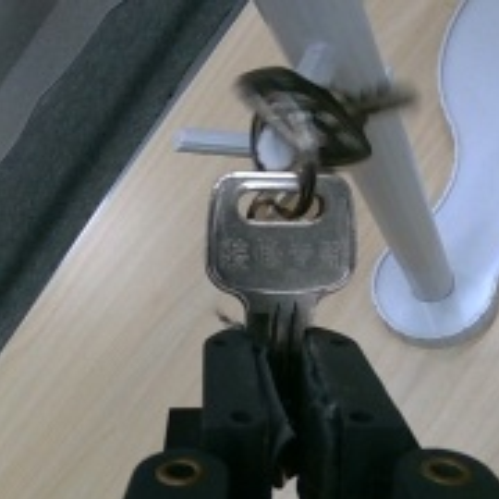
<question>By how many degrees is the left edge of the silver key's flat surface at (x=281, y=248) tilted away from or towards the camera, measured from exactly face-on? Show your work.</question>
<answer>Normal (right, down, forward): (0.00, -0.12, -0.99)
Result: 3° towards</answer>
